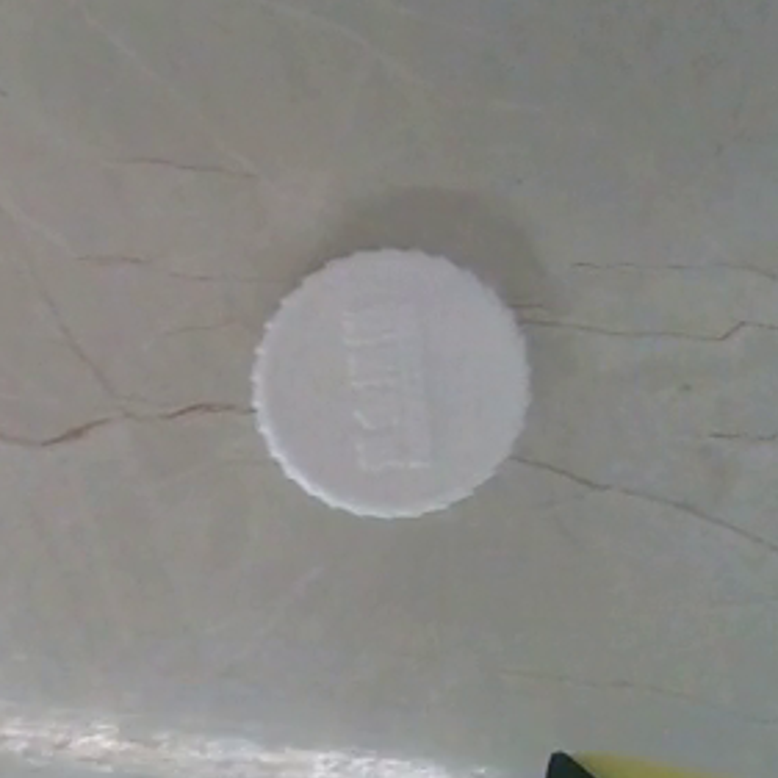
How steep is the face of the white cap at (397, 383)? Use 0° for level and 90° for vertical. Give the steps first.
Normal (right, down, forward): x=0.01, y=0.06, z=-1.00
Up: x=-0.01, y=0.15, z=-0.99
Result: 5 degrees
